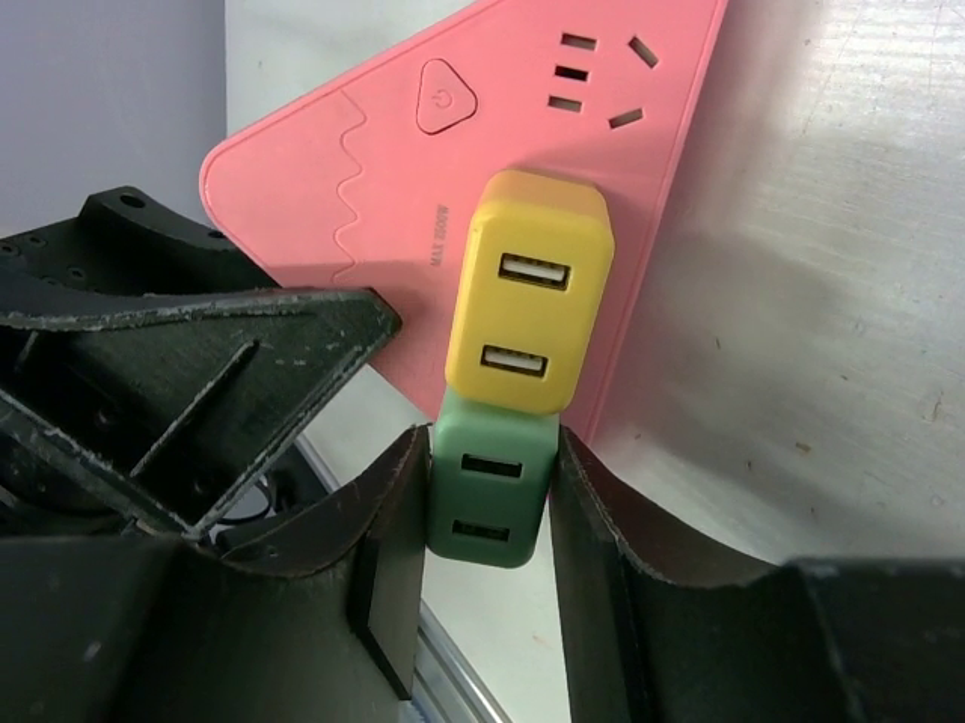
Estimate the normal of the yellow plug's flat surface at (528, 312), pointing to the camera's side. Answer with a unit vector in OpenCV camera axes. (-0.10, 0.37, -0.92)
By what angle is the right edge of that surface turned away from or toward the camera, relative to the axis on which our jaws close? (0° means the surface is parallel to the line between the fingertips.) toward the camera by 5°
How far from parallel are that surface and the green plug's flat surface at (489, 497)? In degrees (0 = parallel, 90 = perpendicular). 3°
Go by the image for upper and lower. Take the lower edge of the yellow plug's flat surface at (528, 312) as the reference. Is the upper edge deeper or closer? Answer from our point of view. closer
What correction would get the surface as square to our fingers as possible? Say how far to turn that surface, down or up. turn it down by 27°
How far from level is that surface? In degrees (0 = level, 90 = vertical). 48°
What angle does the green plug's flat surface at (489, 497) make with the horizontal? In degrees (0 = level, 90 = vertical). 50°
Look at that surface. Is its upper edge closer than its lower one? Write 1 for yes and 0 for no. 1
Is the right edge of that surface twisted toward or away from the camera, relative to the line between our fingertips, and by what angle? toward the camera by 2°
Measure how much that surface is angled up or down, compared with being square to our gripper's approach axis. up by 28°
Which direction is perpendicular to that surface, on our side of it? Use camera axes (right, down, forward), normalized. (-0.06, 0.36, -0.93)
